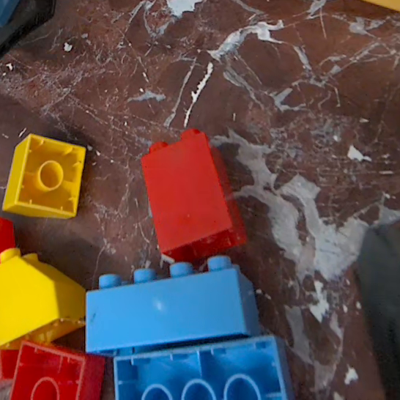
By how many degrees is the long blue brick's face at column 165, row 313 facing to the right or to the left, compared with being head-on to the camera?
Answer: 20 degrees to the left
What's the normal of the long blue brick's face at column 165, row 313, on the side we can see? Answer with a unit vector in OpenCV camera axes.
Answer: (-0.28, -0.21, -0.94)
